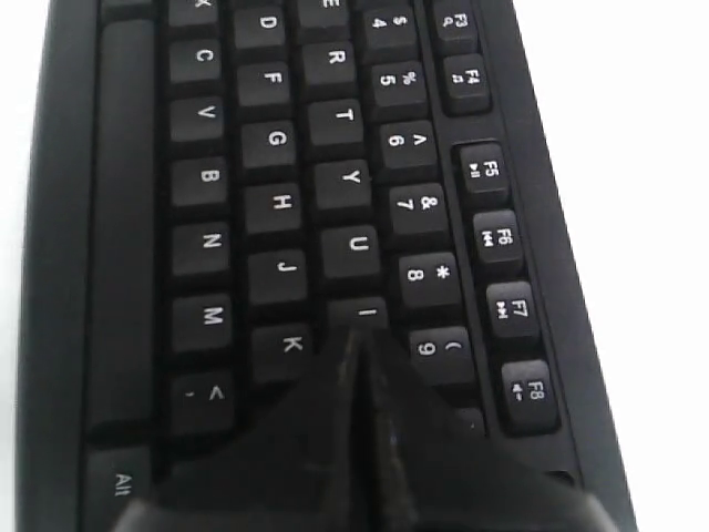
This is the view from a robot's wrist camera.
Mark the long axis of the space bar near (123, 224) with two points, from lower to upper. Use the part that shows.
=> (118, 426) and (126, 17)
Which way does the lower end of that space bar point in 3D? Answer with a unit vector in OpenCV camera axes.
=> (0.11, 0.96, -0.26)
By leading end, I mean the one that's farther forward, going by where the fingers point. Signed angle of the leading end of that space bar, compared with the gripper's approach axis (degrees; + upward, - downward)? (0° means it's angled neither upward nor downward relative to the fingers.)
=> 52
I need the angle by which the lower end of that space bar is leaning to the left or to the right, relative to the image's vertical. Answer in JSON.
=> {"direction": "left", "degrees": 1}
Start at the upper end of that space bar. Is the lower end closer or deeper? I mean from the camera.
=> closer
